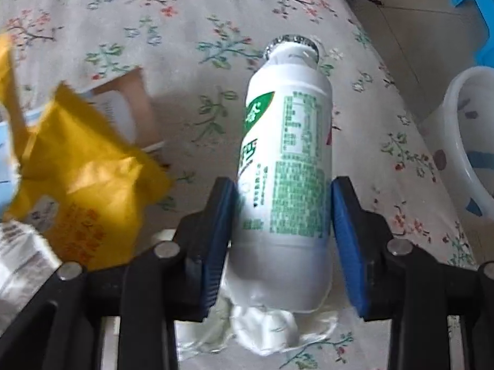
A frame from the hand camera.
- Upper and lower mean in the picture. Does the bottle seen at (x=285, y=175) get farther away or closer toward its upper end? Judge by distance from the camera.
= farther away
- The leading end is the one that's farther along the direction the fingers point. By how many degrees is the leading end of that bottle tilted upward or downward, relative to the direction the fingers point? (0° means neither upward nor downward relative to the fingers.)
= 39 degrees upward
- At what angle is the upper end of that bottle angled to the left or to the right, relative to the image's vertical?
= 2 degrees to the right
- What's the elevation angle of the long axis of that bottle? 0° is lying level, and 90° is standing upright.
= 5 degrees
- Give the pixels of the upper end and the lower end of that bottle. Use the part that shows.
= (x=290, y=37) and (x=279, y=312)
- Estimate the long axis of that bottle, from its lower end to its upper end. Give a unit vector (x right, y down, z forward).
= (0.09, -0.93, 0.36)
